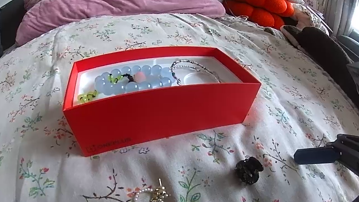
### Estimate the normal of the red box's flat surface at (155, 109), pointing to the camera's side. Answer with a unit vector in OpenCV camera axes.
[0.36, 0.56, -0.74]

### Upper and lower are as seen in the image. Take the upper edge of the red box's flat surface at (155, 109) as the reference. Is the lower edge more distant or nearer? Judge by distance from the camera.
More distant

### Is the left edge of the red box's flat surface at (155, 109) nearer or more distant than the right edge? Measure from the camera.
Nearer

